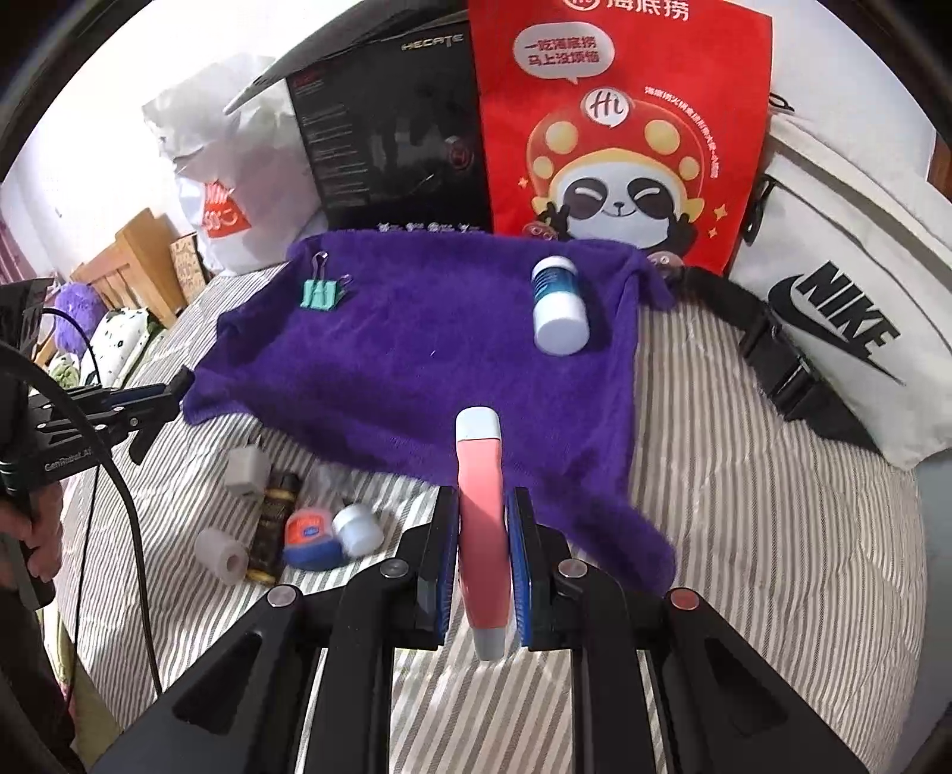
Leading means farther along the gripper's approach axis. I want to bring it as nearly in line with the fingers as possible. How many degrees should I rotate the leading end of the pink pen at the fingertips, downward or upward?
Turn it down by 51 deg
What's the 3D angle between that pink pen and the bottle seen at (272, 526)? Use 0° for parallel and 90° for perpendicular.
12 deg
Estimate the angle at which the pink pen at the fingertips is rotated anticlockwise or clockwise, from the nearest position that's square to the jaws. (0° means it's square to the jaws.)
Anticlockwise by 4 deg
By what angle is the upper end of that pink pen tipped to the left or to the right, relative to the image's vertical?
Left by 3 deg
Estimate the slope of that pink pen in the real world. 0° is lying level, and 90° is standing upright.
12 deg
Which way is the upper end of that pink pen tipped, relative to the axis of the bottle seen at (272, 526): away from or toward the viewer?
Toward
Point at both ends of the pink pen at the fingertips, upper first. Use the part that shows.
(476, 406) and (490, 660)
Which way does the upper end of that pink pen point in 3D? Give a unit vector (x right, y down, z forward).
x=-0.04, y=-0.89, z=0.45
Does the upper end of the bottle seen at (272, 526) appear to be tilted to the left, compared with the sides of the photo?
Nope
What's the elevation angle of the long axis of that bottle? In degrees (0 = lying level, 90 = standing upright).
0 deg
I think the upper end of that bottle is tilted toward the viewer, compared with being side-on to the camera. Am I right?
Nope
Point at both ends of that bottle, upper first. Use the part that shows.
(286, 470) and (261, 583)
